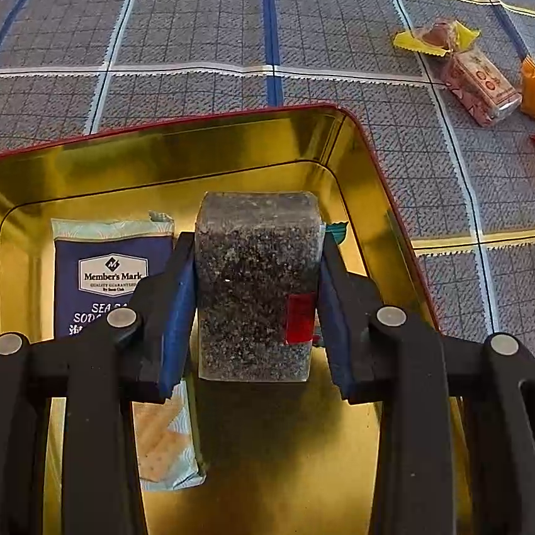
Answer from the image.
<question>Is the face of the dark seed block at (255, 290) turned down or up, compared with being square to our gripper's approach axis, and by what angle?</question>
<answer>2° up</answer>
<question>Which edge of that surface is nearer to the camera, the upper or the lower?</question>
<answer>the upper edge</answer>
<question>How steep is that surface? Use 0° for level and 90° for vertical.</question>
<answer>46°</answer>
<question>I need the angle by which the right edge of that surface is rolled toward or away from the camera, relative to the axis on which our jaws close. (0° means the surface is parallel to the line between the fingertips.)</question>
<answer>1° toward the camera</answer>
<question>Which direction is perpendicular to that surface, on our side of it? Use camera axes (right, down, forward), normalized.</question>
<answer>[0.01, 0.52, -0.86]</answer>
